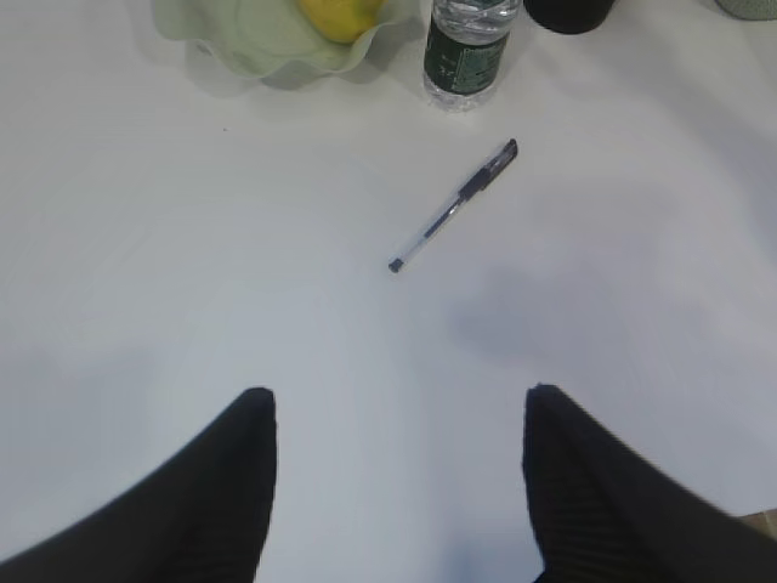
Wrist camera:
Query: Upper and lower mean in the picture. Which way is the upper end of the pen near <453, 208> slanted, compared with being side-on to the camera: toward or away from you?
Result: Away
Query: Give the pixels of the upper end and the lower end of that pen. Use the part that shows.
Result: <518, 142> and <392, 271>
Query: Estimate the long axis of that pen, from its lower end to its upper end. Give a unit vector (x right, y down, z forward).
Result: x=0.68, y=-0.70, z=0.22
